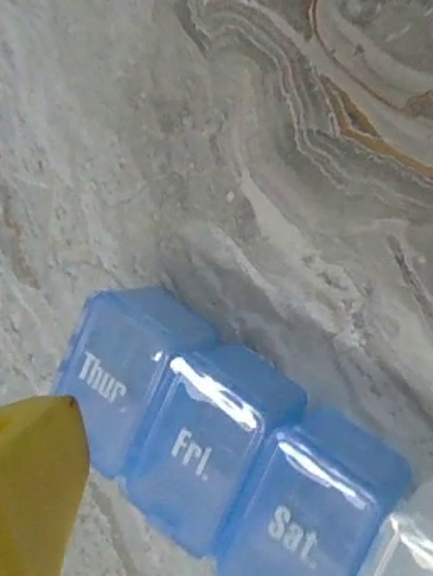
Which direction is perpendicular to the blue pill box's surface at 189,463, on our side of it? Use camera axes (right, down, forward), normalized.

x=-0.57, y=0.09, z=-0.82

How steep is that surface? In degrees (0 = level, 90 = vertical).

0 deg.

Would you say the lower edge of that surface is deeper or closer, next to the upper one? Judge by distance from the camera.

Deeper.

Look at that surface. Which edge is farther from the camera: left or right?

Left.

